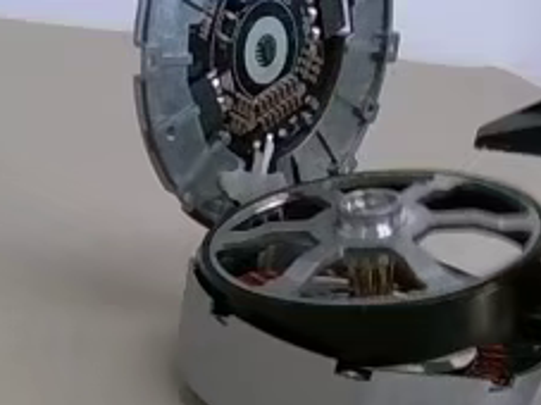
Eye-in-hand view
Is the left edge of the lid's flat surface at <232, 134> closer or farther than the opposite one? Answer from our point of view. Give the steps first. Normal (right, down, forward): x=0.57, y=0.05, z=-0.82
Result: closer
